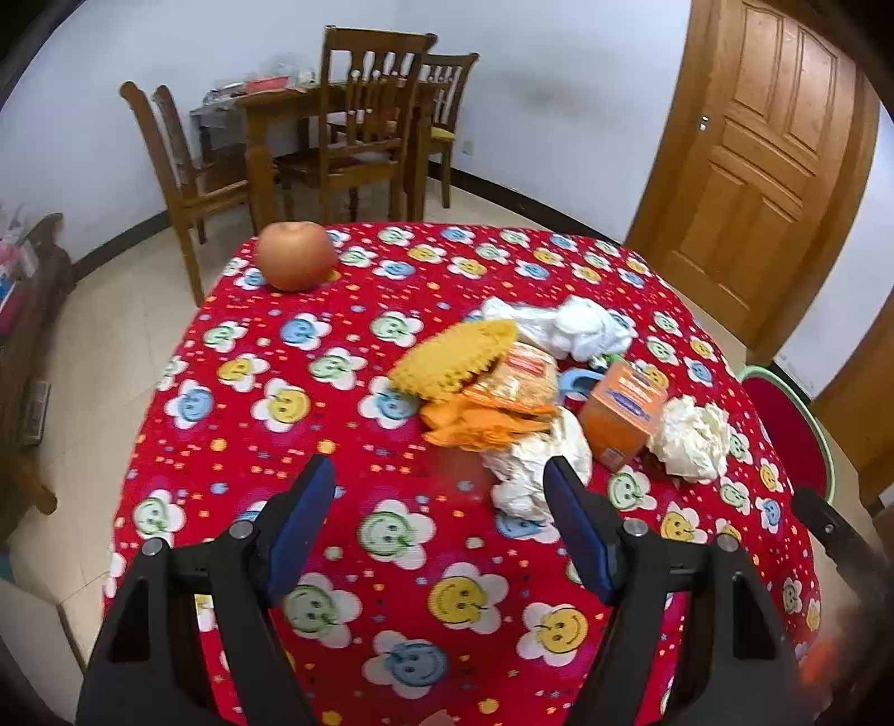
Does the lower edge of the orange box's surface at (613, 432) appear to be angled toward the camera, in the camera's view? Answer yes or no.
No.
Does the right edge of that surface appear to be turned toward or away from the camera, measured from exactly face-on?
Toward the camera.
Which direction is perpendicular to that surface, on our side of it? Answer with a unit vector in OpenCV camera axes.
(-0.65, 0.43, -0.62)
